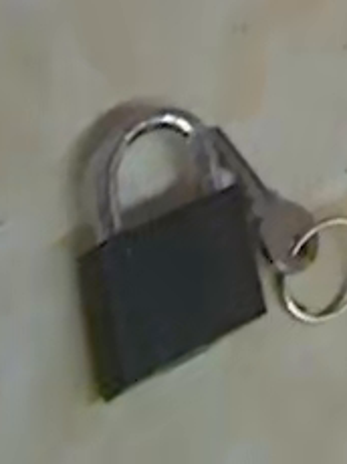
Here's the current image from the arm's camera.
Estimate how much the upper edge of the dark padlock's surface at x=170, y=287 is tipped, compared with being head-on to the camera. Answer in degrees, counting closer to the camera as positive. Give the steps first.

Normal (right, down, forward): [0.39, -0.24, -0.89]
Result: -14

